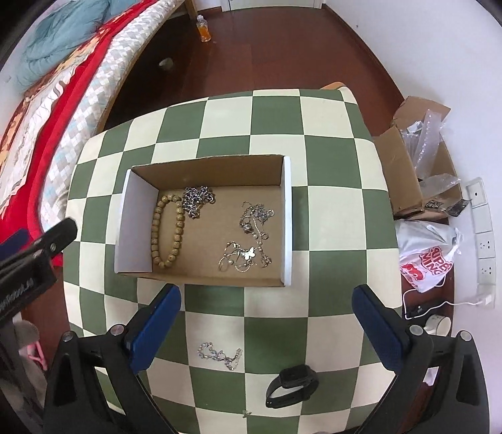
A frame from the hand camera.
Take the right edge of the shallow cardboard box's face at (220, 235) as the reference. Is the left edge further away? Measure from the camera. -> yes
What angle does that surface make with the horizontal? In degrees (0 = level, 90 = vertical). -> 1°
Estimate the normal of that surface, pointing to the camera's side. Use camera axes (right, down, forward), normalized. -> (-0.09, -0.22, -0.97)
